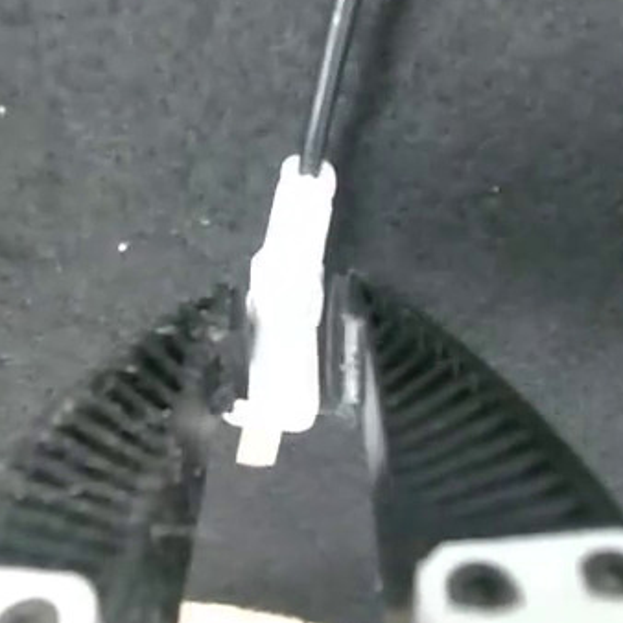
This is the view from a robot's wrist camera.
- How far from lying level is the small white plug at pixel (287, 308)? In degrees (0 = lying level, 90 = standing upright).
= 16 degrees
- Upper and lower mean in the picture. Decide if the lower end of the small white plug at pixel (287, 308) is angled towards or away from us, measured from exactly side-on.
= away
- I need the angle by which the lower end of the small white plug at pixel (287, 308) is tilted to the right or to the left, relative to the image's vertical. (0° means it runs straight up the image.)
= left by 5 degrees
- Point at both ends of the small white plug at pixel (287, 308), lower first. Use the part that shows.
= (272, 467) and (300, 157)
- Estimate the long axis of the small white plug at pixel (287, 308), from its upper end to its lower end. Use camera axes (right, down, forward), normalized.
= [-0.09, 0.94, 0.34]
